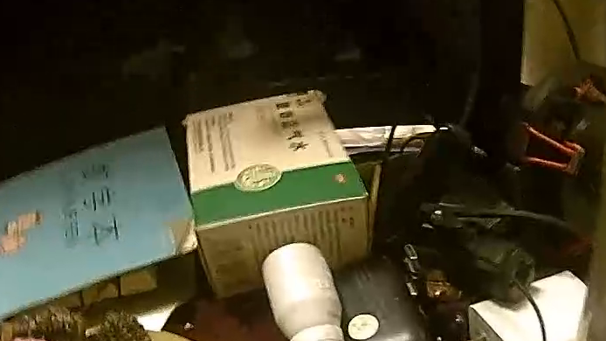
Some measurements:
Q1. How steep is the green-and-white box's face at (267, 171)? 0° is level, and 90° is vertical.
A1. 14°

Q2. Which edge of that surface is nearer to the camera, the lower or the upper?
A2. lower

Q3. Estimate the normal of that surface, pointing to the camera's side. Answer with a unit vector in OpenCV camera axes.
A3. (-0.12, -0.81, -0.57)

